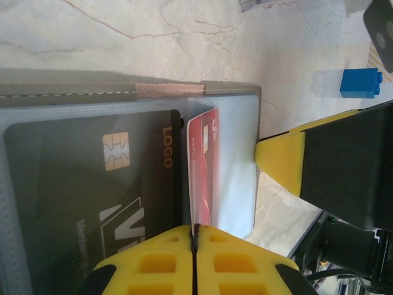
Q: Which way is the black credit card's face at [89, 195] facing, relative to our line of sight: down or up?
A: down
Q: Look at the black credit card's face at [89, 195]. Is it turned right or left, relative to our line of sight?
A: right
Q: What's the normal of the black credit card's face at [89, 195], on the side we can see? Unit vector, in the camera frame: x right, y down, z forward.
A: x=0.76, y=0.16, z=-0.63
